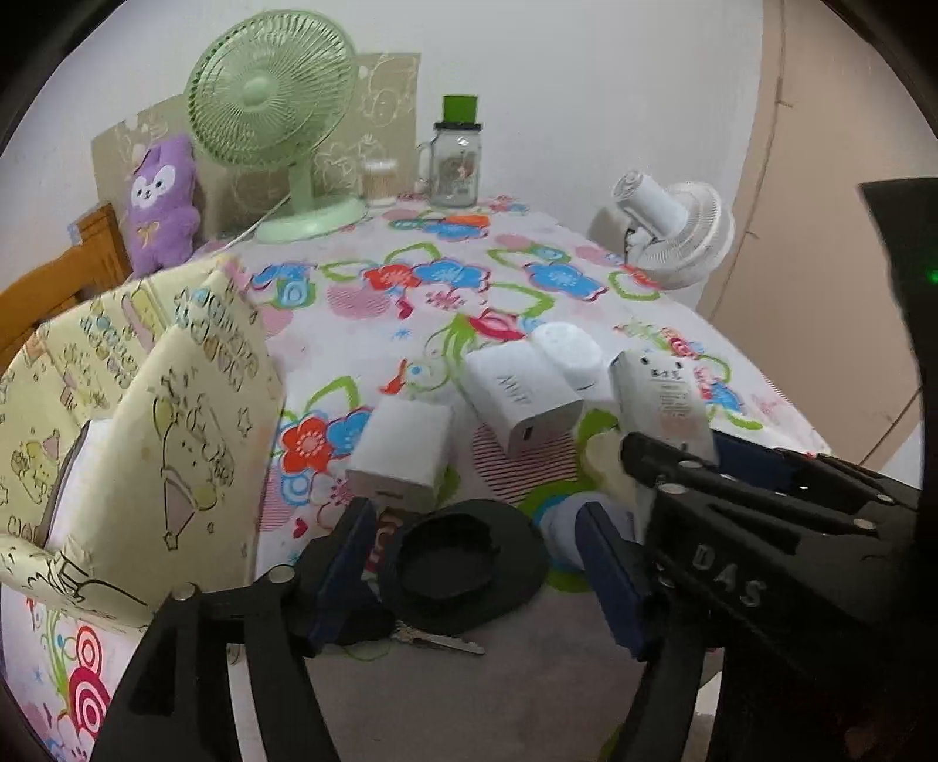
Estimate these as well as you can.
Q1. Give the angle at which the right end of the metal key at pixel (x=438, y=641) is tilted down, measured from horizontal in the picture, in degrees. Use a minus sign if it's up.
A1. 11

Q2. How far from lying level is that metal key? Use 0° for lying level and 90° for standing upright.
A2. 0 deg.

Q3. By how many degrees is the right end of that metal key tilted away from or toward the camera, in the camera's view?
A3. 2 deg toward.

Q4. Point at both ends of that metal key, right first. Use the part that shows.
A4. (x=485, y=649) and (x=392, y=630)

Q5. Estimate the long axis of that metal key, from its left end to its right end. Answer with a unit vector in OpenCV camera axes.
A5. [0.98, 0.17, -0.09]

